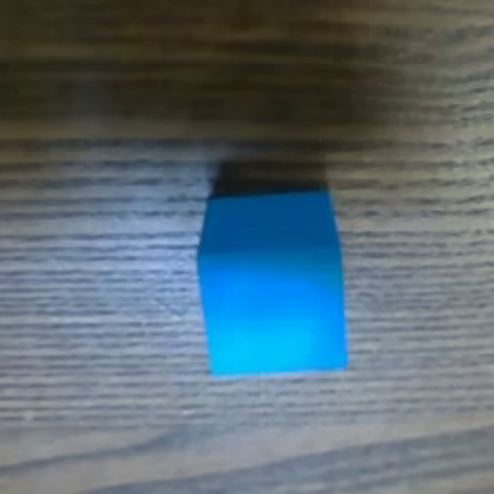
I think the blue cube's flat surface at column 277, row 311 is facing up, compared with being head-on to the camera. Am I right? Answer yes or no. no
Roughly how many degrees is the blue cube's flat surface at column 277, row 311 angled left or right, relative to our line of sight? 0°
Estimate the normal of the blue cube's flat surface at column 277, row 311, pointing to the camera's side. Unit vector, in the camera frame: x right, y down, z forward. x=-0.03, y=0.43, z=-0.90
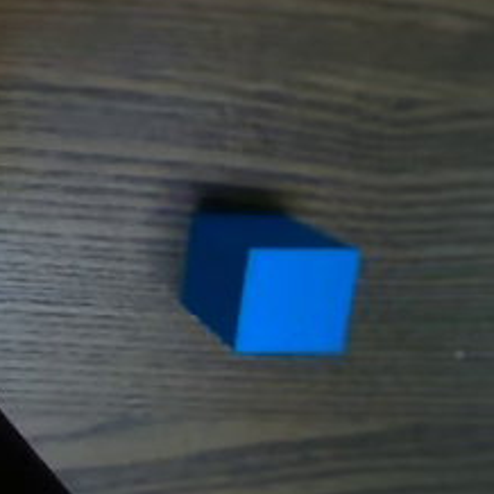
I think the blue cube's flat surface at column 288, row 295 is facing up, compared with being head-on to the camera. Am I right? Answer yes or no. no
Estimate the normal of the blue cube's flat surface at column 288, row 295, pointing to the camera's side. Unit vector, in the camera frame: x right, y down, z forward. x=0.49, y=0.30, z=-0.82
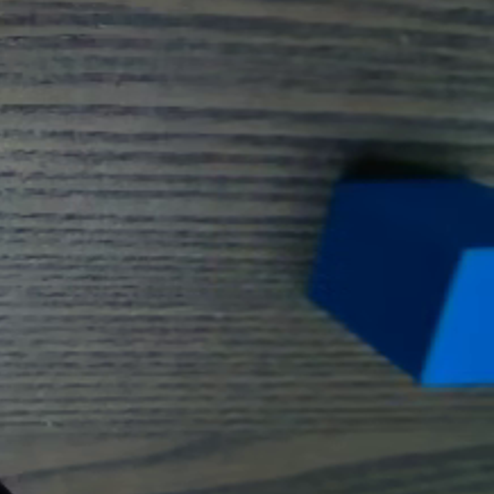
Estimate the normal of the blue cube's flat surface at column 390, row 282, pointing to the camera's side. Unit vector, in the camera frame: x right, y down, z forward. x=-0.81, y=0.05, z=-0.59
